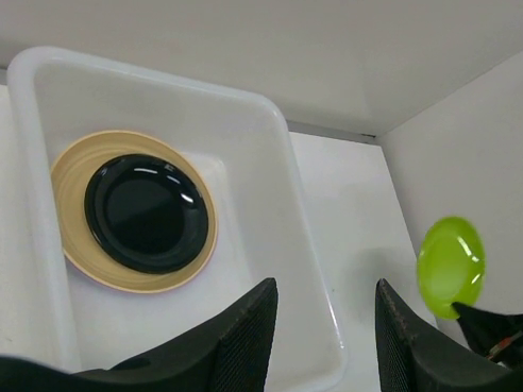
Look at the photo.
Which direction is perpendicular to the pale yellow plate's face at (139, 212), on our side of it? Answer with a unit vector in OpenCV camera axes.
x=0.60, y=-0.35, z=-0.72
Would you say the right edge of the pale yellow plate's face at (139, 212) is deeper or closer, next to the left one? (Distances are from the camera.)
deeper
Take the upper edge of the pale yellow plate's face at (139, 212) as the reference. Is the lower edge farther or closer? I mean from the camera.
closer
